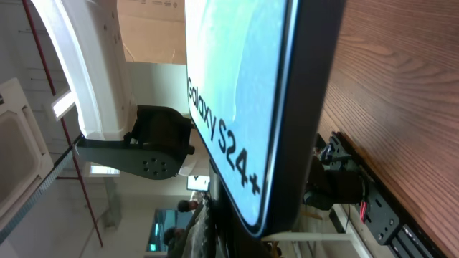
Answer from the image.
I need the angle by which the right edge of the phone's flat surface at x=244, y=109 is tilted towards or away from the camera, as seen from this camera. Towards the camera by 64°
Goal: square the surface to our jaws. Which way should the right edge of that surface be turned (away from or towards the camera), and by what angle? Turn it away from the camera by 68°
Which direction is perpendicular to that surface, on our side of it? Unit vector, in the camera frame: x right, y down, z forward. x=-0.92, y=0.02, z=-0.38
